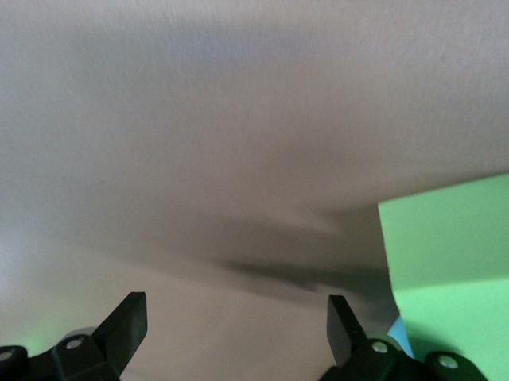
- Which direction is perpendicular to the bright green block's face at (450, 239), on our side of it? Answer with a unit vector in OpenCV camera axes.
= [-0.40, -0.82, -0.41]
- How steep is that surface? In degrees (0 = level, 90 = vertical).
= 83 degrees.
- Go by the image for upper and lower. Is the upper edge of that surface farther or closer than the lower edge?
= Farther.
